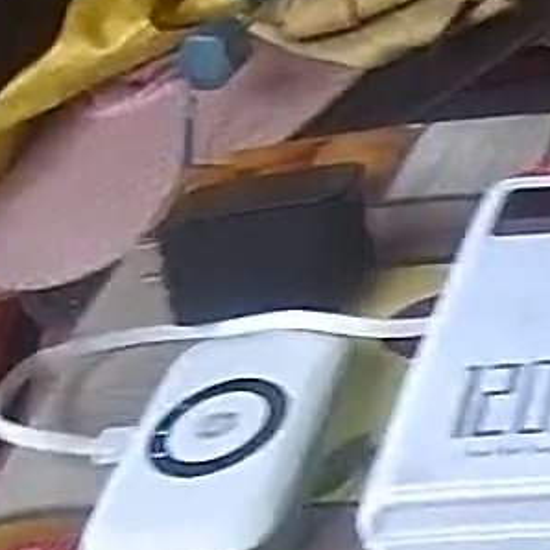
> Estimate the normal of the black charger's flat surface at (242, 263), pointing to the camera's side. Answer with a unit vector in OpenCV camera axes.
(-0.35, 0.09, -0.93)
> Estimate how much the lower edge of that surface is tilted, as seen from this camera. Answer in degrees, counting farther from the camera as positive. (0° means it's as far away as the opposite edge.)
5
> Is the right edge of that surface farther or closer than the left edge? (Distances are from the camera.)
closer
